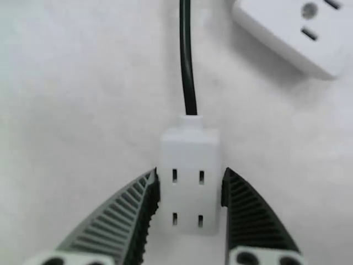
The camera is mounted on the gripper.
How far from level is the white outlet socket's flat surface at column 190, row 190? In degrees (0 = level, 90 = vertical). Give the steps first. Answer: Normal (right, down, forward): (-0.18, 0.22, -0.96)
Up: (-0.10, 0.27, -0.96)
Result: 6 deg.
